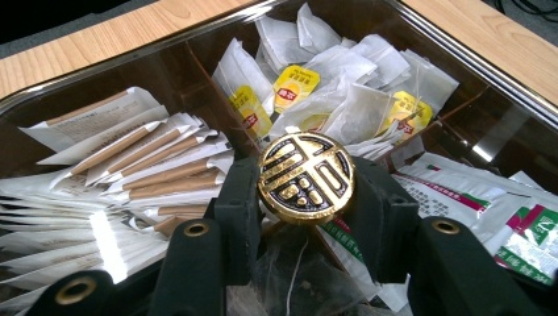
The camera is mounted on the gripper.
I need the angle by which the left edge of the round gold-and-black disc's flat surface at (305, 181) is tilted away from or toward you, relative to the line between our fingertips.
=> 4° away
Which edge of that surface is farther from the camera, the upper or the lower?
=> upper
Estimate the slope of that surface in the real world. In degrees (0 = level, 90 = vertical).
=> 3°
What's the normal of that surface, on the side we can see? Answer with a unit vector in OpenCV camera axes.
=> x=-0.06, y=-0.53, z=-0.84
